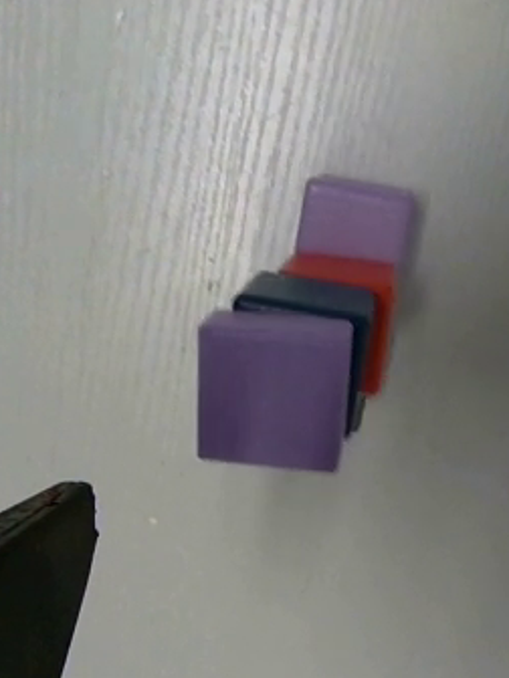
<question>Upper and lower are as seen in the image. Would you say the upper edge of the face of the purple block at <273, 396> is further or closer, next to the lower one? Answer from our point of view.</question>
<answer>Closer</answer>
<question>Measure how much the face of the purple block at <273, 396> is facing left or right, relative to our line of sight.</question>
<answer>7° left</answer>
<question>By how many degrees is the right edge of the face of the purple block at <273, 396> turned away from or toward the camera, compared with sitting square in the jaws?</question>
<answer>2° toward the camera</answer>
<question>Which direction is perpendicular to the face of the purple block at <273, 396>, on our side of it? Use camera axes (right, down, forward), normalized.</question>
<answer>[-0.15, 0.24, -0.96]</answer>
